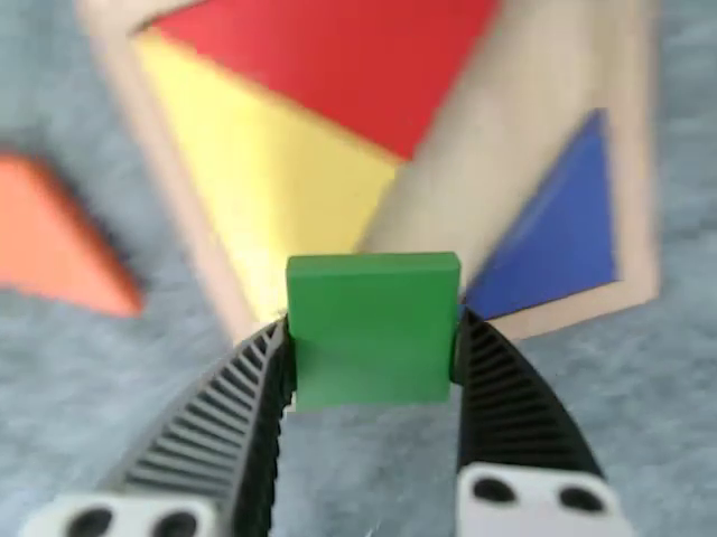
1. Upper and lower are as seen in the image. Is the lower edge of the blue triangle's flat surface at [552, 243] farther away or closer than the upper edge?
Farther away
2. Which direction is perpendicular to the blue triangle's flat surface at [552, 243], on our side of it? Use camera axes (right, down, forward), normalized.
[0.04, 0.39, -0.92]
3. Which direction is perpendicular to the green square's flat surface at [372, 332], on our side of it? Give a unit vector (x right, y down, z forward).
[0.00, 0.47, -0.88]
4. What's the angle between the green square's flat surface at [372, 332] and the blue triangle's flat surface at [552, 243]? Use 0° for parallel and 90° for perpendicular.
6°
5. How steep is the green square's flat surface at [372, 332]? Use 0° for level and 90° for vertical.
5°
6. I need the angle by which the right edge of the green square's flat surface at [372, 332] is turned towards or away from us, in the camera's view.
1° away
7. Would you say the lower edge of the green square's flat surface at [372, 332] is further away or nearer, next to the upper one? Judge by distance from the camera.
Further away
